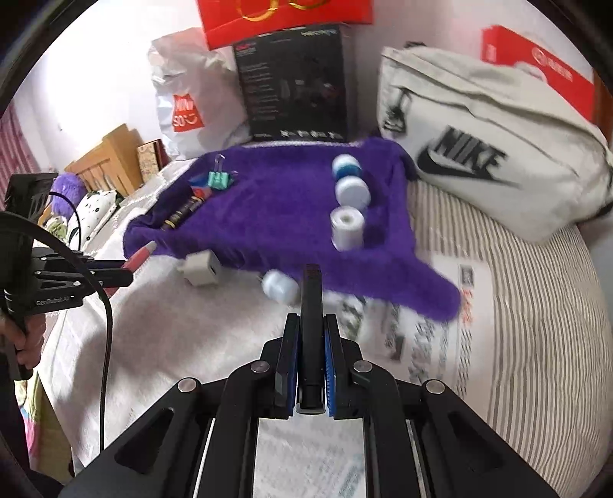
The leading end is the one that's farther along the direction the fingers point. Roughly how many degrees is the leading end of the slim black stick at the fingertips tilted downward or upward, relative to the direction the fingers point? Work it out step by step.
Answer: Ends: upper [311, 265]; lower [312, 414]
Axis, lower to upper (right, down, forward): (0.01, -0.79, 0.61)
Fingers: (0.02, -0.21, 0.98)
Result: Up by 40°.
